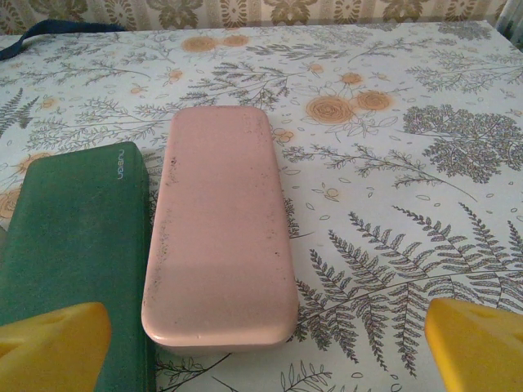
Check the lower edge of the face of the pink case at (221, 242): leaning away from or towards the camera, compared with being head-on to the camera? towards
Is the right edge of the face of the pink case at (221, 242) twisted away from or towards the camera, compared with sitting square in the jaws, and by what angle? towards by 1 deg
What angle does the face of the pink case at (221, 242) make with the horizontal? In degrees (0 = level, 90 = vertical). 1 deg
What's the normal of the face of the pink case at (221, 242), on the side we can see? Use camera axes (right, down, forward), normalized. x=-0.04, y=-0.64, z=-0.77
